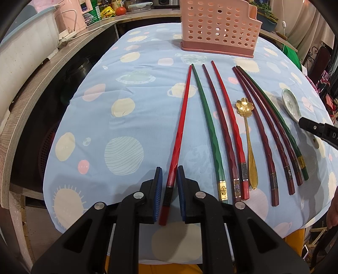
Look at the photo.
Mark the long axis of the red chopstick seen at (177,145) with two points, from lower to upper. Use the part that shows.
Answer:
(161,225) and (190,65)
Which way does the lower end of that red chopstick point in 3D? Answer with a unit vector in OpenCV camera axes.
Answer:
x=-0.19, y=0.88, z=-0.43
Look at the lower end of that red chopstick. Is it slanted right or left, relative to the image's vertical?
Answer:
left
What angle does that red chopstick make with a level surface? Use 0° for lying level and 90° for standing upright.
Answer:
0°
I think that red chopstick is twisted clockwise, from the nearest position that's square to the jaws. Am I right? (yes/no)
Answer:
yes
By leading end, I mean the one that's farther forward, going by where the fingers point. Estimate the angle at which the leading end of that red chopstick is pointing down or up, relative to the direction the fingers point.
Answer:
48° up
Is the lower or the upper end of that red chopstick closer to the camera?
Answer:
lower
